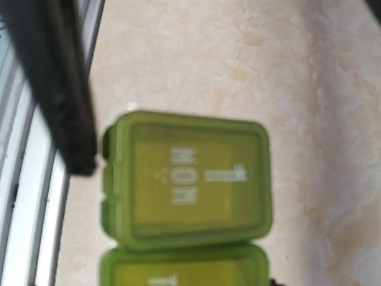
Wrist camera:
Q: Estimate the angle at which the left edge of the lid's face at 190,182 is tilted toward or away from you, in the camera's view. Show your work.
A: Normal (right, down, forward): x=0.29, y=-0.14, z=-0.94
Result: toward by 17°
